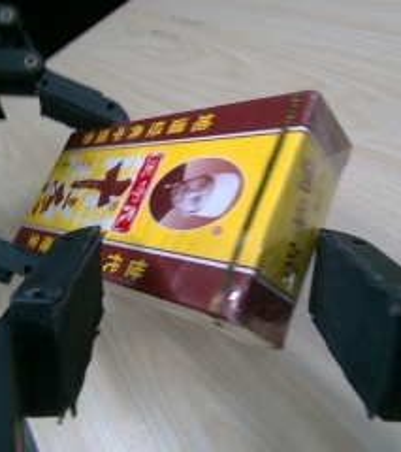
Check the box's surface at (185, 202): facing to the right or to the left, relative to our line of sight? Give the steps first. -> Normal (right, down, forward): [-0.55, -0.43, -0.72]
Result: left
